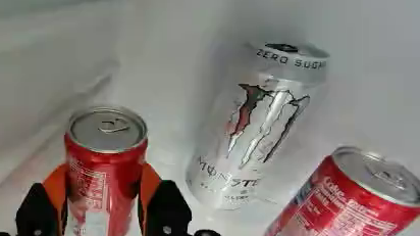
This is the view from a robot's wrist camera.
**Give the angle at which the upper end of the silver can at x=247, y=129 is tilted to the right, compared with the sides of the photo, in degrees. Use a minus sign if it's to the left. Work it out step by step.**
Ends: upper x=291, y=40; lower x=209, y=206
Result: 26

